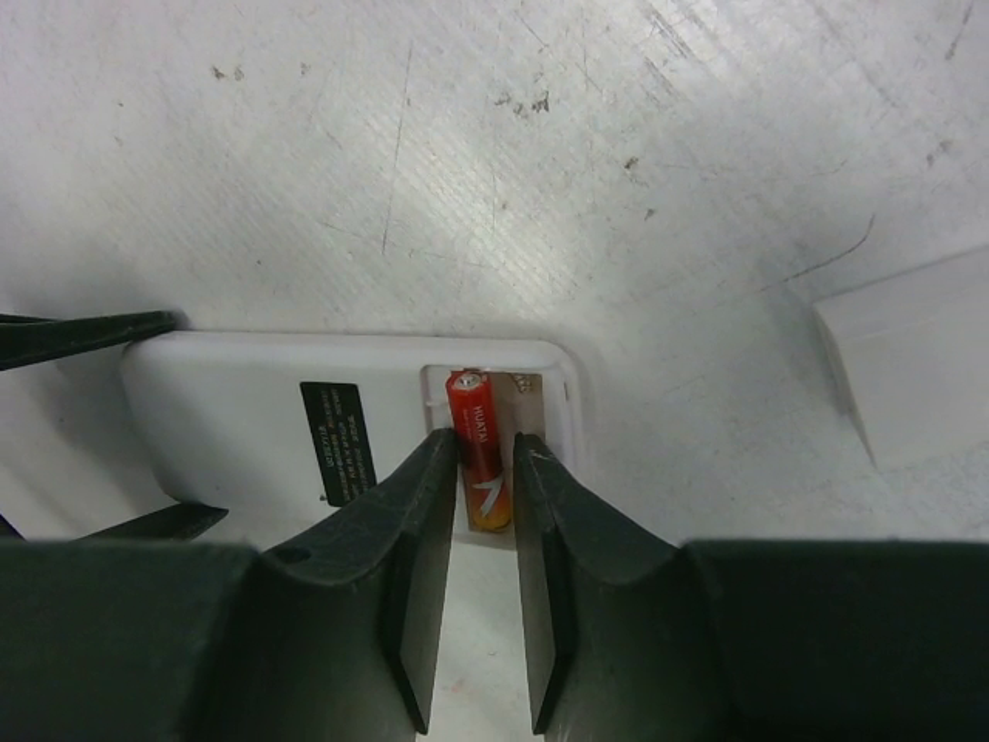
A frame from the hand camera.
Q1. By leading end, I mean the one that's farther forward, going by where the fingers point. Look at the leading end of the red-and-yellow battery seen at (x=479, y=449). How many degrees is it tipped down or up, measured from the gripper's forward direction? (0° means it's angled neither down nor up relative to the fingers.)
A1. up by 65 deg

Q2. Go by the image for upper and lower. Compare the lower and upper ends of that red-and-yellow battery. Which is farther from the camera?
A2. the lower end

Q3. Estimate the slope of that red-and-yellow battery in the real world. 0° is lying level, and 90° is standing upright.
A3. 7 deg

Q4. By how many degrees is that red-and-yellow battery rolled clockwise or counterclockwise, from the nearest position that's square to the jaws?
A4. counterclockwise by 8 deg

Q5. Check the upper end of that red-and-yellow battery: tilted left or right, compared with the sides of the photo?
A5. left

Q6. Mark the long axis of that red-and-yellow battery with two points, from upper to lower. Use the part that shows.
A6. (x=468, y=369) and (x=491, y=531)

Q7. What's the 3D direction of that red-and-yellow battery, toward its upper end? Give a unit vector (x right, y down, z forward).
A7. (-0.11, -0.90, -0.42)

